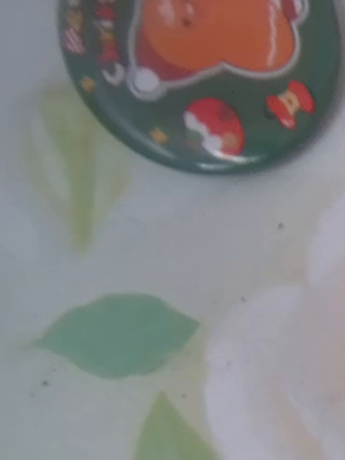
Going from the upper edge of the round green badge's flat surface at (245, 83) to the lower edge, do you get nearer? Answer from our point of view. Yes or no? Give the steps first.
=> Normal (right, down, forward): (-0.44, -0.37, -0.81)
Result: Yes
